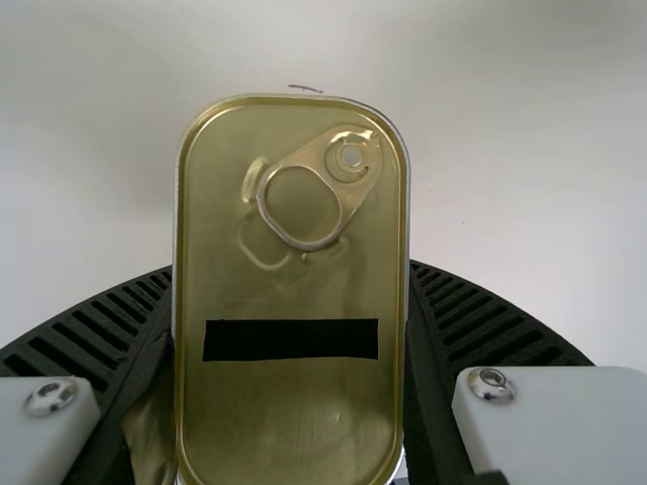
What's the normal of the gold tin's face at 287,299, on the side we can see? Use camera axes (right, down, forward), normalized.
[0.09, 0.00, -1.00]

